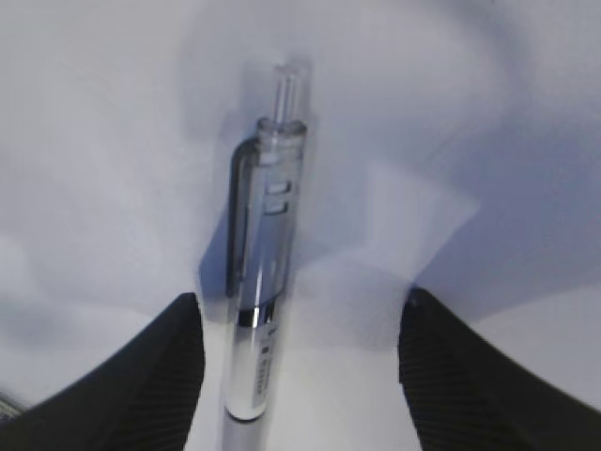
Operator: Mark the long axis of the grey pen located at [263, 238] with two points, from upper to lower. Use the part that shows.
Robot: [283, 66] and [241, 421]
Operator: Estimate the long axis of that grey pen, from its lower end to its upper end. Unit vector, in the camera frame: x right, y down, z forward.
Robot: (0.13, -0.90, -0.43)
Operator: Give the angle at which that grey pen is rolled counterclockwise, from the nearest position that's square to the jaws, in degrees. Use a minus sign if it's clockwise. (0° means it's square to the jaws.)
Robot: -7
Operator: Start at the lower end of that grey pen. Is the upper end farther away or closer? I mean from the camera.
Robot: Closer
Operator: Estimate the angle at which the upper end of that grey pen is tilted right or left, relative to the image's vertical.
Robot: 7° right
